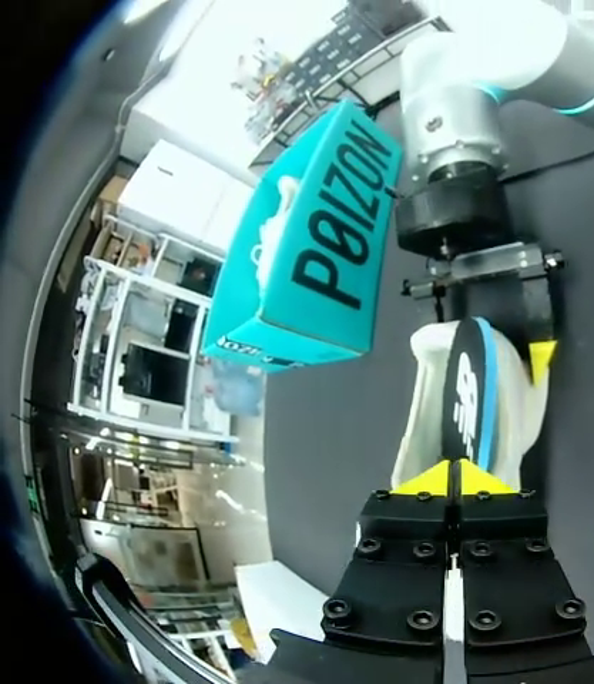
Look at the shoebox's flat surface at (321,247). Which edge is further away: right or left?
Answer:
The right edge
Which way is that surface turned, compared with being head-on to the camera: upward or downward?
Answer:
Upward
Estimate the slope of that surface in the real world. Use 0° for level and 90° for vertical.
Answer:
89°
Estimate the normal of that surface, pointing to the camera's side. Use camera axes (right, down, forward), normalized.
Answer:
[0.49, -0.12, -0.86]
